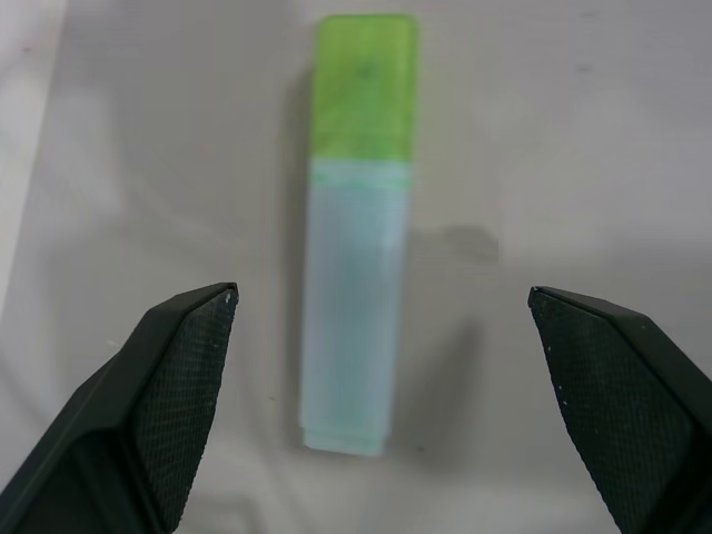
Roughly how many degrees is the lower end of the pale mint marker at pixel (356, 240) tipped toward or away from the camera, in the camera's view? away by 6°
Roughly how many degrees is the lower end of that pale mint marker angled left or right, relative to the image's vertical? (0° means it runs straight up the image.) left by 2°
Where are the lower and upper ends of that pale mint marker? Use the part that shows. (347, 454) and (366, 14)
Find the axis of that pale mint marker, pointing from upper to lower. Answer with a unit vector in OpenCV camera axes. (-0.04, 0.99, 0.14)
